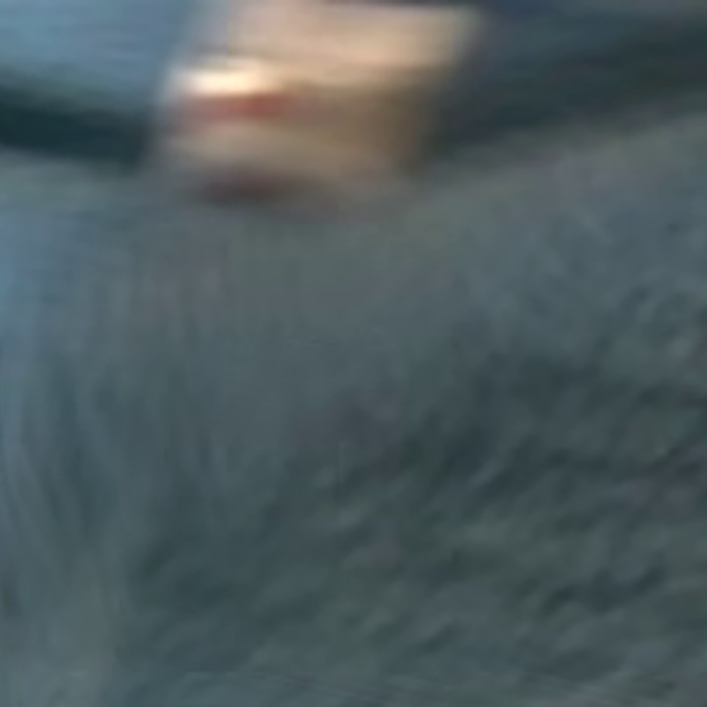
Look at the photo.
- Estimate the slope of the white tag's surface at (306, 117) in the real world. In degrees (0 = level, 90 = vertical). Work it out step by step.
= Normal (right, down, forward): [0.27, 0.09, -0.96]
Up: [0.29, 0.09, -0.95]
Result: 2 degrees.
